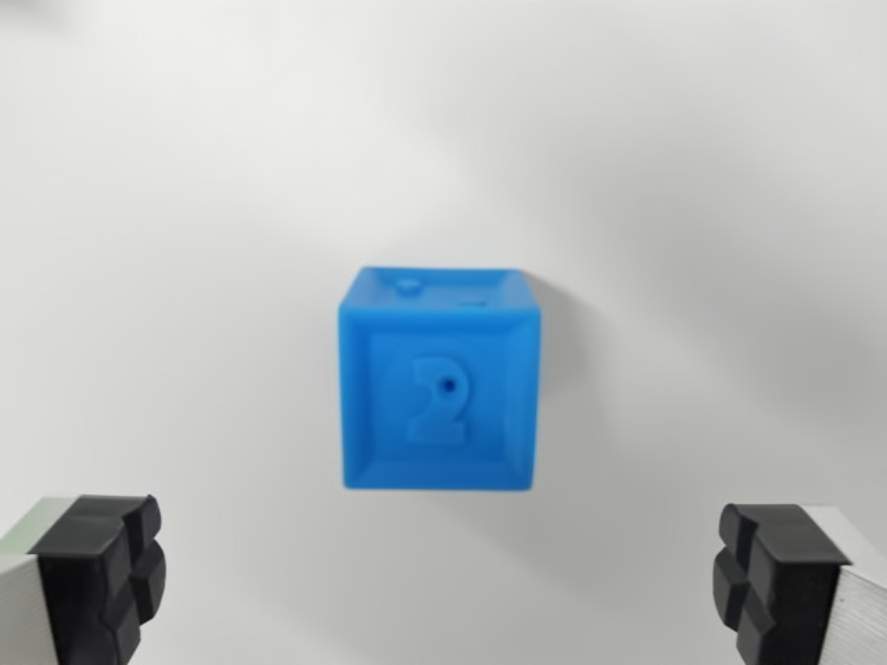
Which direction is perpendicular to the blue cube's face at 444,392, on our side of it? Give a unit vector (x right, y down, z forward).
[-0.01, 0.18, -0.98]
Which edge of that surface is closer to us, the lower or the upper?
upper
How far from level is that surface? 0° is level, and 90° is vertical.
6 deg
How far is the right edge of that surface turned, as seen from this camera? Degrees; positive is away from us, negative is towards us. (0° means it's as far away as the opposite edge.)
-1
